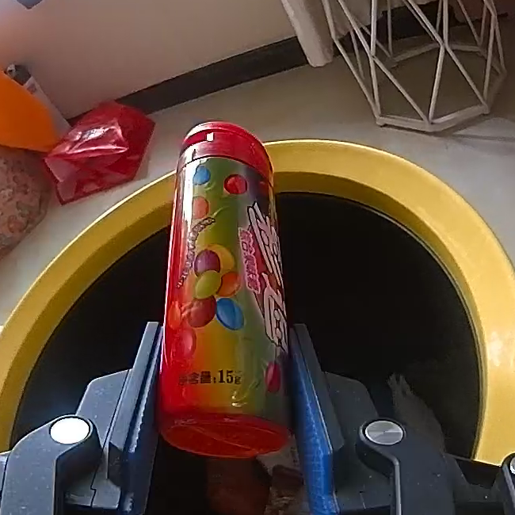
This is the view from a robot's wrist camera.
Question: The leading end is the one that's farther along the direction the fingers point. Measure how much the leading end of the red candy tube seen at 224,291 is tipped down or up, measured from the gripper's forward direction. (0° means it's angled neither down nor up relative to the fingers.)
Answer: 35° up

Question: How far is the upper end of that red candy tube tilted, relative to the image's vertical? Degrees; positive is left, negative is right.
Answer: 0

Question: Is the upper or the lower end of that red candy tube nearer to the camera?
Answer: the lower end

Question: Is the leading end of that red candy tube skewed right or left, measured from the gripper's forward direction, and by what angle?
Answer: 0°

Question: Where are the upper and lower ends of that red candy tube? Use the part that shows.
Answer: 224,122 and 224,460

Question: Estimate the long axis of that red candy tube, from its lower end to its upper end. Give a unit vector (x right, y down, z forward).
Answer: (-0.04, -0.81, 0.58)

